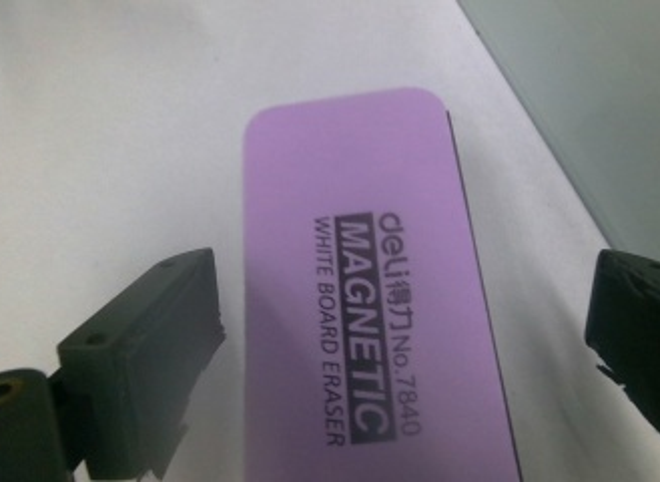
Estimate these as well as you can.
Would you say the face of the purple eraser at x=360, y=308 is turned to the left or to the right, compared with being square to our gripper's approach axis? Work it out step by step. Normal (right, down, forward): (-0.18, -0.34, -0.92)
Fingers: (0.07, -0.31, 0.95)
Result: Left
